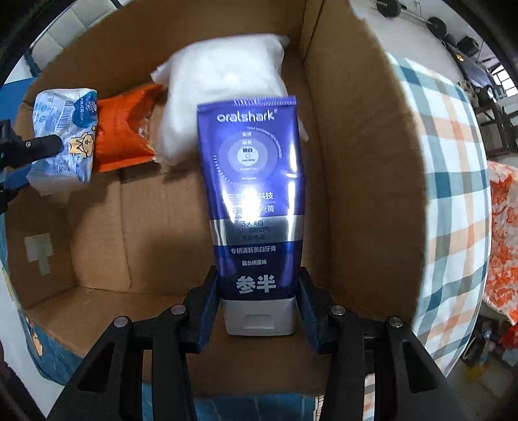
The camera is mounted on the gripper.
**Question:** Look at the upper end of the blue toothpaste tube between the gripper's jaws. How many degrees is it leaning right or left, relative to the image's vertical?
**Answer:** left by 3°

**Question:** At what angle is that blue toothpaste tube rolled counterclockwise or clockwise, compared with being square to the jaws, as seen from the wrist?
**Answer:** counterclockwise by 3°

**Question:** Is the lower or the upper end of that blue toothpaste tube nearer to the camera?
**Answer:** upper

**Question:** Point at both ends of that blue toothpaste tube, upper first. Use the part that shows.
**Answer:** (249, 96) and (262, 337)

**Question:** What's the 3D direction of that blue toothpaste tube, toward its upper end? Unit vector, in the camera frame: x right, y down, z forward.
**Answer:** x=-0.05, y=-0.99, z=-0.13

